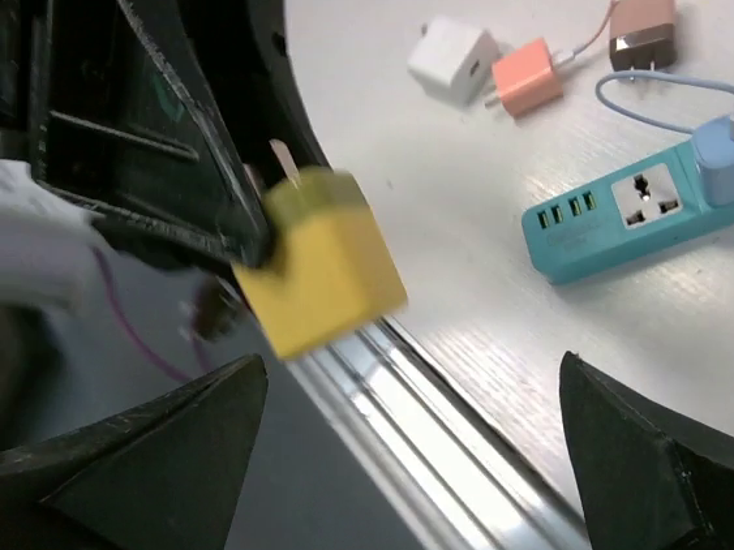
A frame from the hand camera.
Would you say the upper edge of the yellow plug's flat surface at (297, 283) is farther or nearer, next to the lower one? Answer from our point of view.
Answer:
nearer
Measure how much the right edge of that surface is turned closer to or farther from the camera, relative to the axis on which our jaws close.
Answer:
19° closer to the camera
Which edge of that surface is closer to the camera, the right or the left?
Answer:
the right edge
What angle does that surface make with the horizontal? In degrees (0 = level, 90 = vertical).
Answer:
25°
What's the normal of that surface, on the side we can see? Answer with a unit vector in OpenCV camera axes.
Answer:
[-0.44, 0.11, -0.89]
